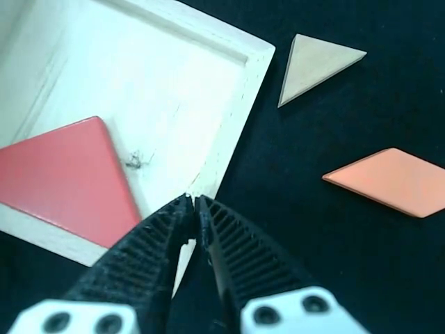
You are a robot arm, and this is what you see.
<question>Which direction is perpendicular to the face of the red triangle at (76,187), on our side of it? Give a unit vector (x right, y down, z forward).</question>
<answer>[0.07, -0.04, -1.00]</answer>
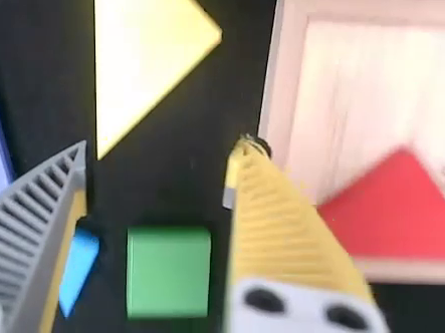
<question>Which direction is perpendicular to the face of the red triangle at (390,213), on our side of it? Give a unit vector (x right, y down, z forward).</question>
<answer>[0.22, 0.43, -0.87]</answer>
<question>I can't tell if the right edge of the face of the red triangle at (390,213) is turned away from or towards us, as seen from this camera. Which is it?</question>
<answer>away from us</answer>
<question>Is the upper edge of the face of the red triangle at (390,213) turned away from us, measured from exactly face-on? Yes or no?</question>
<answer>no</answer>
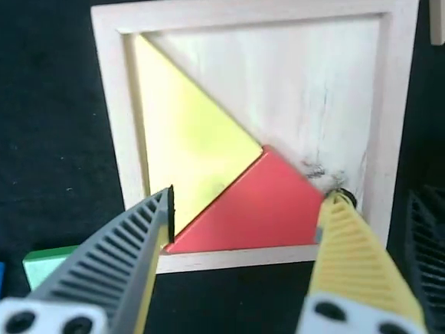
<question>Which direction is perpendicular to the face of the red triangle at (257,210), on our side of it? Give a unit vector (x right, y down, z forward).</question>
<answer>[0.10, 0.45, -0.89]</answer>
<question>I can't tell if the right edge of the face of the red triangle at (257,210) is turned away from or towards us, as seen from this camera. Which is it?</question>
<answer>away from us</answer>
